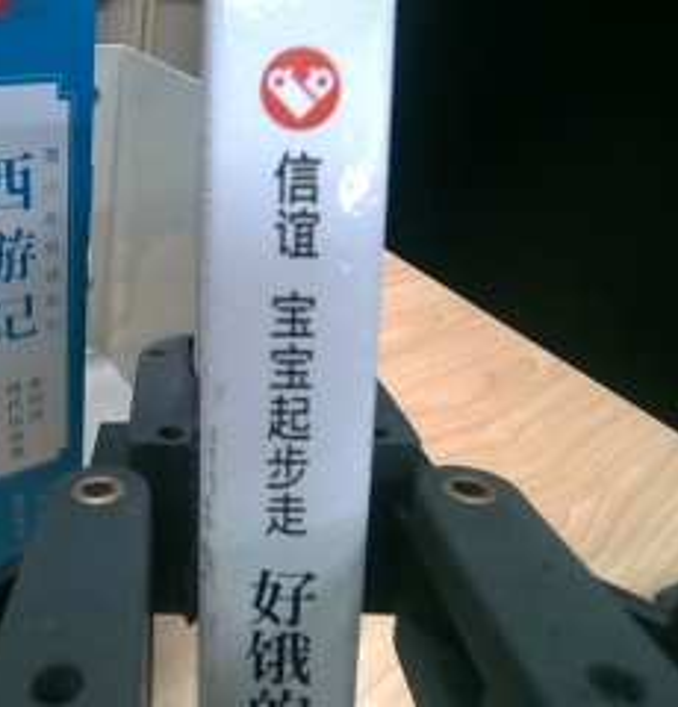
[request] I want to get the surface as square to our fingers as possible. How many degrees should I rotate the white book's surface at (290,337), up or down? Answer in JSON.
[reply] {"turn": "down", "degrees": 5}
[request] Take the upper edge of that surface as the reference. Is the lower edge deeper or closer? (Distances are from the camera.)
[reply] deeper
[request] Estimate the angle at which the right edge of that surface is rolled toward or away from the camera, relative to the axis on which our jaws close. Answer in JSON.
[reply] {"direction": "toward", "degrees": 1}
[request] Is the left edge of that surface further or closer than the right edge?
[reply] closer
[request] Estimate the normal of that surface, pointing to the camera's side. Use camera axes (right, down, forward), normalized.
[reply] (0.22, 0.21, -0.95)
